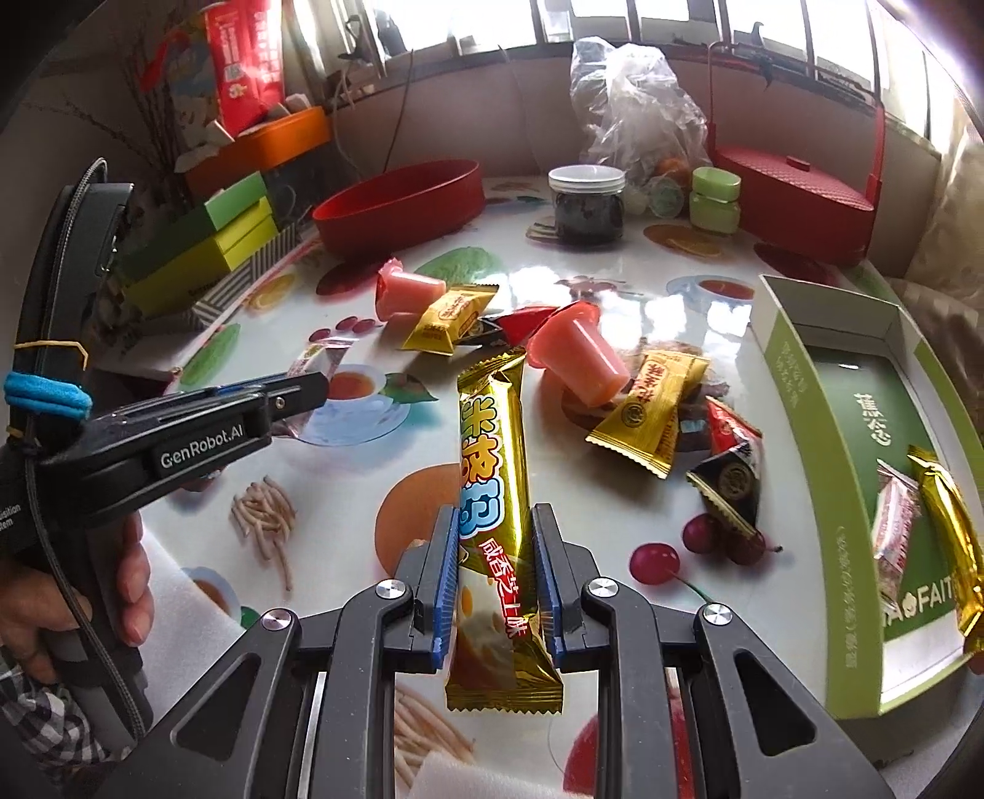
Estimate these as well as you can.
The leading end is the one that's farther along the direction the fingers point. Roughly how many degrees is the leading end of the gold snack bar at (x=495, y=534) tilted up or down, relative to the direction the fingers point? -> 39° up
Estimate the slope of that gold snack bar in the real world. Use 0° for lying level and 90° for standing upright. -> 4°
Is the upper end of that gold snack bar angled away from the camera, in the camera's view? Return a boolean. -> true
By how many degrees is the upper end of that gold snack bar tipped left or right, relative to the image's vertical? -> 2° left
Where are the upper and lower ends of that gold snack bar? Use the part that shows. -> (x=488, y=349) and (x=501, y=716)
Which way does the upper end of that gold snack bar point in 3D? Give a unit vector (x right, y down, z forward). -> (-0.03, -0.78, 0.63)
